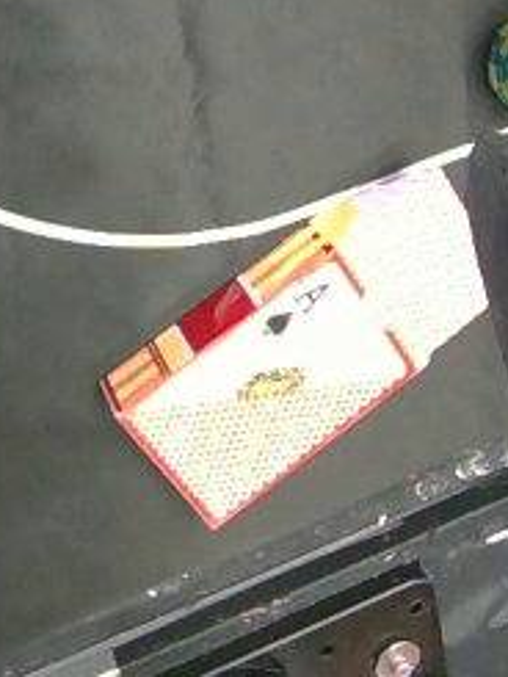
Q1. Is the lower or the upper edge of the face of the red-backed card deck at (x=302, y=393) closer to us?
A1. the upper edge

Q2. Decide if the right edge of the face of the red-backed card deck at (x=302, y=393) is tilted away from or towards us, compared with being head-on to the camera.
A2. away from us

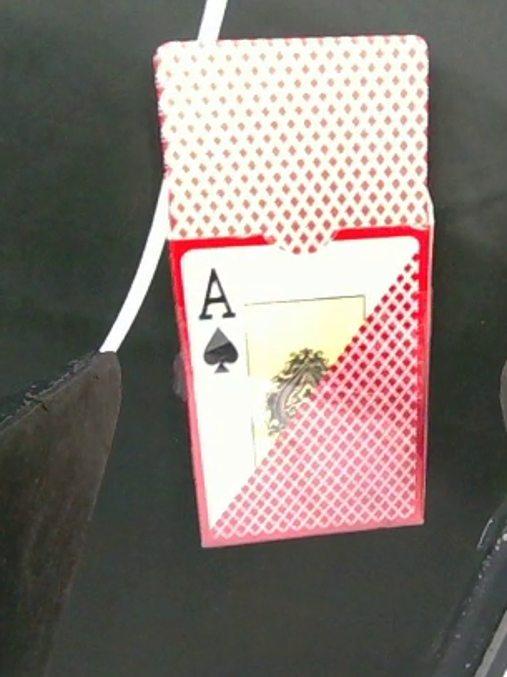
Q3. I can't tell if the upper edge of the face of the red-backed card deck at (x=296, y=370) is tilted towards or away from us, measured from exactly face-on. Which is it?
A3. towards us

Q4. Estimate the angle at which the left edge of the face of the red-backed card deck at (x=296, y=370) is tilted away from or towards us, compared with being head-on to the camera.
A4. 5° towards us

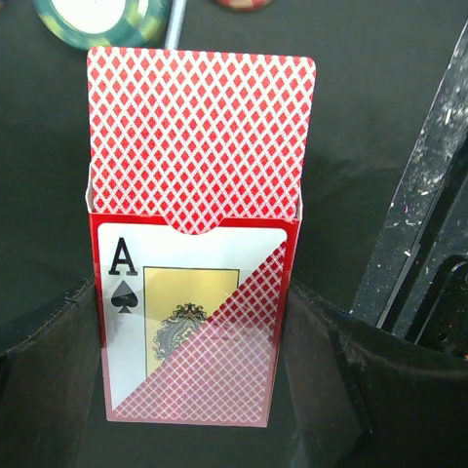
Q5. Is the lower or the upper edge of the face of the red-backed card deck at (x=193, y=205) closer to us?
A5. the upper edge

